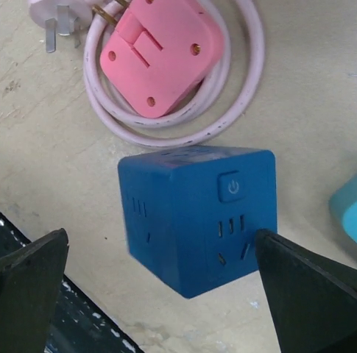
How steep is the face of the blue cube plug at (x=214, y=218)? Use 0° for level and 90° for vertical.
40 degrees
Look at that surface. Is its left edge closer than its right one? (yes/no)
yes
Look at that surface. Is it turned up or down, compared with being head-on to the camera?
down
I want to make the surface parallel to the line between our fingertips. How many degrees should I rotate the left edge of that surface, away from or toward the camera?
turn it away from the camera by 22 degrees
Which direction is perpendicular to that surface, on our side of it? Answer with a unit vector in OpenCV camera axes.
x=0.42, y=0.10, z=-0.90
